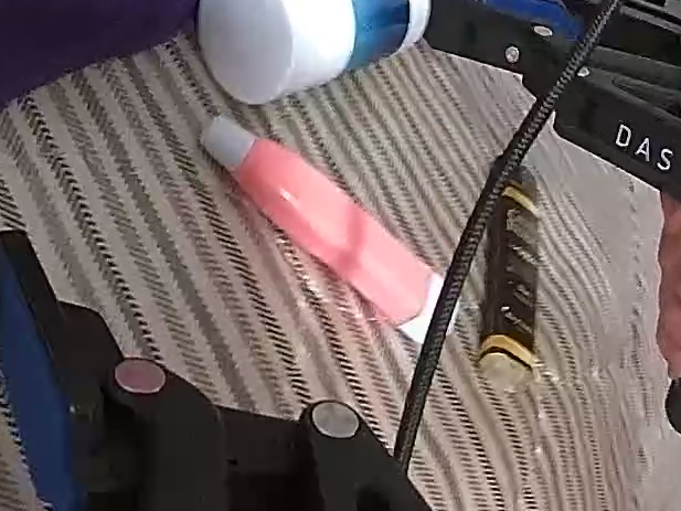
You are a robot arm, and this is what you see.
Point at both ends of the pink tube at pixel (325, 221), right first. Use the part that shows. (435, 322) and (208, 125)
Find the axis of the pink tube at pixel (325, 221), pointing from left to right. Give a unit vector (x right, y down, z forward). [0.73, 0.59, 0.35]
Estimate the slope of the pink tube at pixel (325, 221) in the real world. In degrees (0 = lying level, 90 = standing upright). 1°
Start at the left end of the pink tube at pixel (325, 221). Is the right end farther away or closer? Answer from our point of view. farther away
